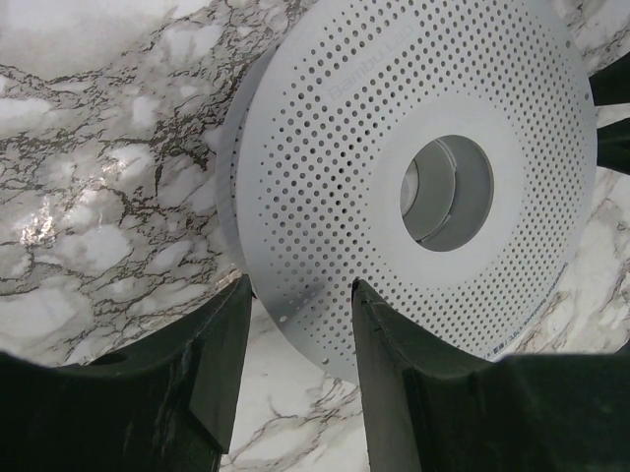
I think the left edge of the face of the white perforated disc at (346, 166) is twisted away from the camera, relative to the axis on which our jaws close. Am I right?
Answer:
Nope
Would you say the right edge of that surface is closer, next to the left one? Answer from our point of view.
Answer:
Nope
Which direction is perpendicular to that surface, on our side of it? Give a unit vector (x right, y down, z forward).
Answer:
[0.36, 0.20, -0.91]
